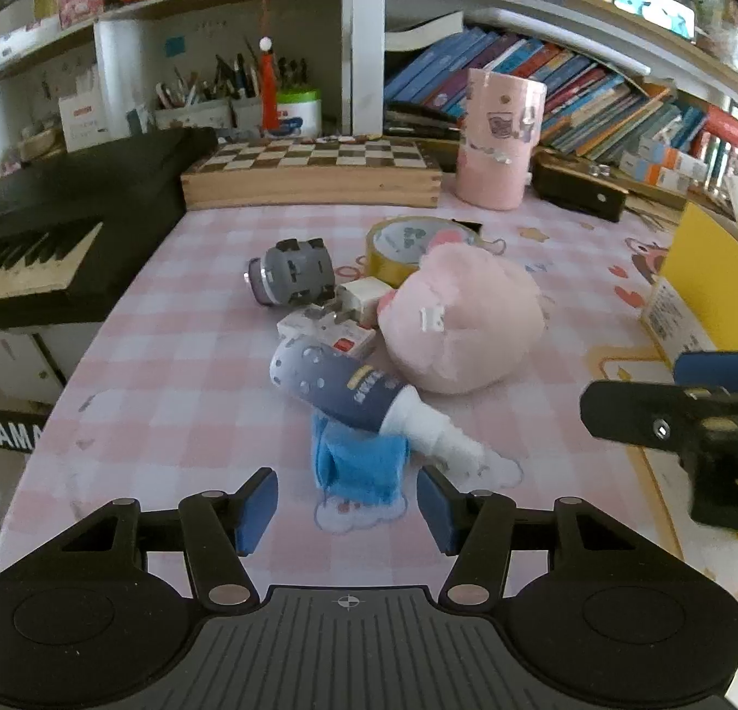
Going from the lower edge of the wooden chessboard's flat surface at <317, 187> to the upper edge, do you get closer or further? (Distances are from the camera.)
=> closer
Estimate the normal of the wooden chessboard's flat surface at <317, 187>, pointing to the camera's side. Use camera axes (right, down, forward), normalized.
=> [0.01, 0.59, -0.80]
